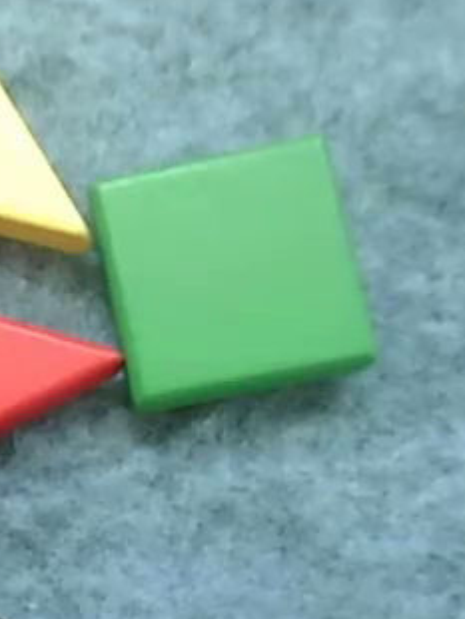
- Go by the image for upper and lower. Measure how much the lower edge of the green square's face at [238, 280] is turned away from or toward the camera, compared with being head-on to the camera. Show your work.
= Normal (right, down, forward): x=0.16, y=-0.29, z=-0.94
Result: 19 deg toward.
